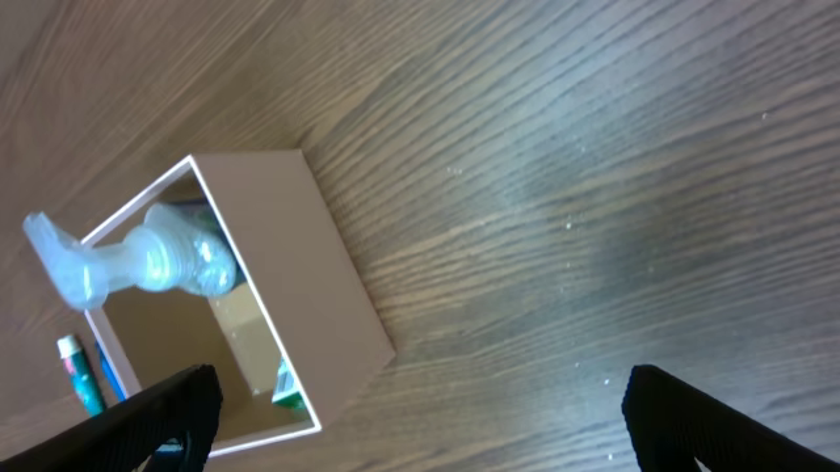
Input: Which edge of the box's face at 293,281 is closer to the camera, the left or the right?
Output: Left
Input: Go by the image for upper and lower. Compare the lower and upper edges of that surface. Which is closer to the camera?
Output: Lower
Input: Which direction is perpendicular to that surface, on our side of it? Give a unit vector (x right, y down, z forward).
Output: (0.82, -0.38, -0.43)
